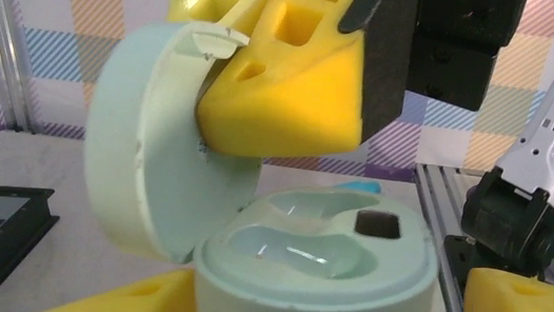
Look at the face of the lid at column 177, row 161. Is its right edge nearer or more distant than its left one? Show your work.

Normal (right, down, forward): (0.93, 0.10, -0.35)
Result: More distant.

